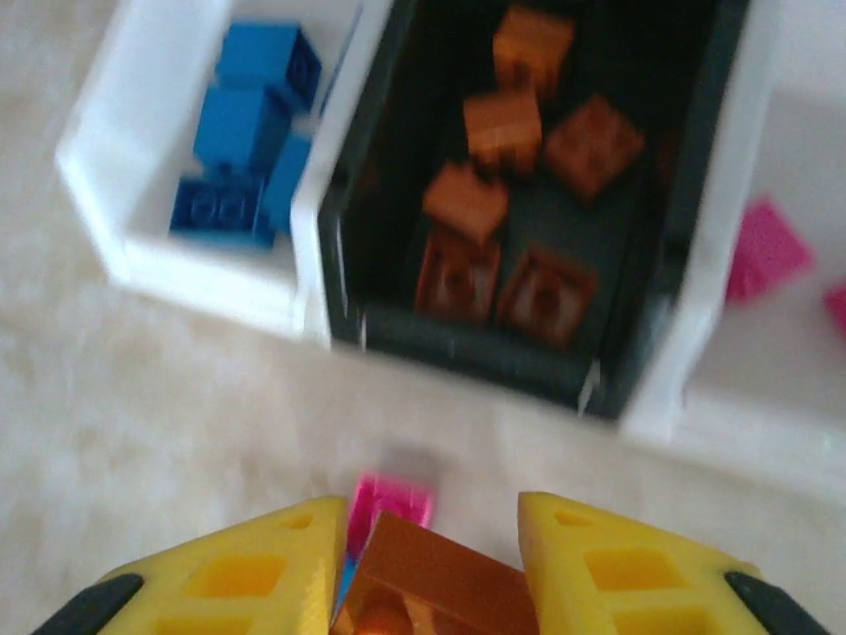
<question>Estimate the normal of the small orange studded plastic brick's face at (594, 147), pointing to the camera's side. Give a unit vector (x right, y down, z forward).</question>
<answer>x=-0.25, y=-0.17, z=-0.95</answer>
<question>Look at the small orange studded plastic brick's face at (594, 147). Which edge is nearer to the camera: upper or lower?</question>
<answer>Lower</answer>
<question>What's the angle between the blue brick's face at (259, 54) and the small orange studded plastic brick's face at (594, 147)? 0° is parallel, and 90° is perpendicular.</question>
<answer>4°</answer>
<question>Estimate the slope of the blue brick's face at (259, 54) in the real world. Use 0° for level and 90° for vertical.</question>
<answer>1°</answer>
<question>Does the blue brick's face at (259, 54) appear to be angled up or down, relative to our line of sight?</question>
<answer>Up</answer>
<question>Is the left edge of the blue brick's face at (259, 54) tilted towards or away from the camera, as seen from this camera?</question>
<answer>Away</answer>
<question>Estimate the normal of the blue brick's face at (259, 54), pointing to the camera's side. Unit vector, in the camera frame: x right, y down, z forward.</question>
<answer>x=-0.18, y=-0.17, z=-0.97</answer>
